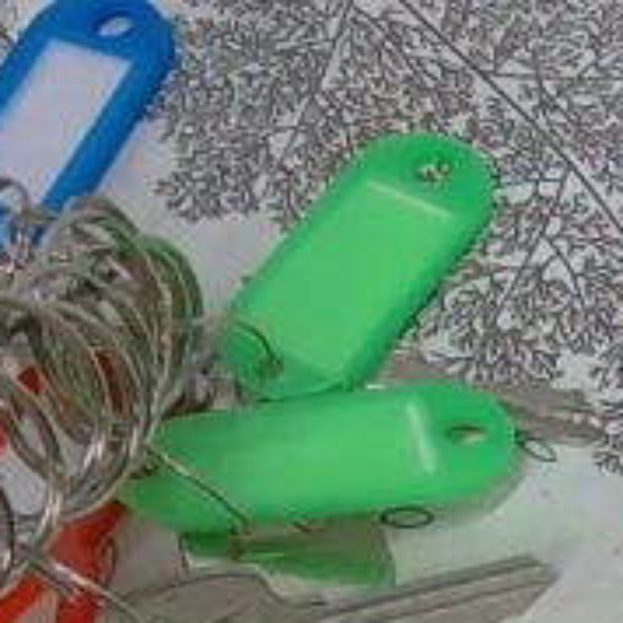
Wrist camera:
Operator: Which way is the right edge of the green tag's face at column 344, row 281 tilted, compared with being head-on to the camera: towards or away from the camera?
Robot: Towards
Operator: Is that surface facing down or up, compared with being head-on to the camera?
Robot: Up
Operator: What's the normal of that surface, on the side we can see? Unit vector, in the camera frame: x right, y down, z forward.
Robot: (-0.28, -0.62, -0.73)
